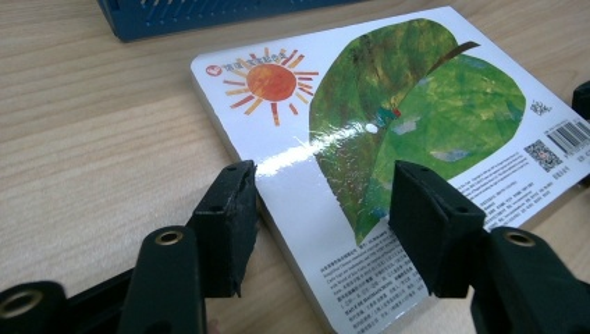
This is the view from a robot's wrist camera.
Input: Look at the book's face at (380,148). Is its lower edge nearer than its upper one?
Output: Yes.
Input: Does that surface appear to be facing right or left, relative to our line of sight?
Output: Right.
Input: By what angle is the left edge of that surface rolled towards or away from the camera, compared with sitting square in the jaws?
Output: 10° towards the camera.
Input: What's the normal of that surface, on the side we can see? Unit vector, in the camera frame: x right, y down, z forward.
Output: x=0.17, y=-0.49, z=-0.86
